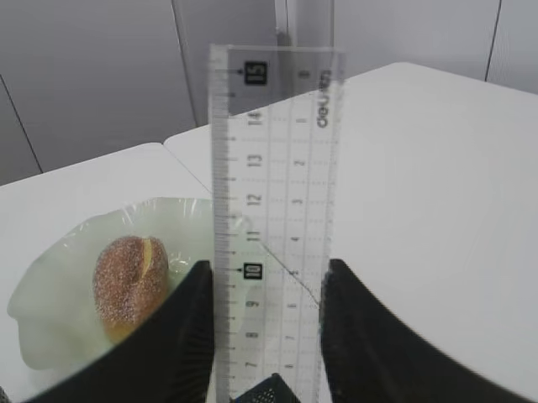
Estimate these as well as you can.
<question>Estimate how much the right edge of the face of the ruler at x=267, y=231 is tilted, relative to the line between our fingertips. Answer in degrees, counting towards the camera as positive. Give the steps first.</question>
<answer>Normal (right, down, forward): x=0.03, y=0.34, z=-0.94
Line between the fingertips: x=1.00, y=-0.01, z=0.02
Result: 0</answer>
